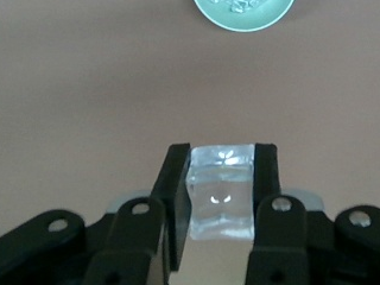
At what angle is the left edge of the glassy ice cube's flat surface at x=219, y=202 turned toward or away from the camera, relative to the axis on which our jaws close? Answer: Away from the camera by 15 degrees.
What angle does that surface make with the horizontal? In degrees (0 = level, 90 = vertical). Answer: 19 degrees.
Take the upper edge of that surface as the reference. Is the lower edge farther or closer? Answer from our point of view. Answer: Farther.
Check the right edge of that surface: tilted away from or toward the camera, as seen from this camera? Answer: Toward the camera.
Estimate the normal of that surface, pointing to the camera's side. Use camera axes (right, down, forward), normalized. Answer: (-0.37, 0.21, -0.90)
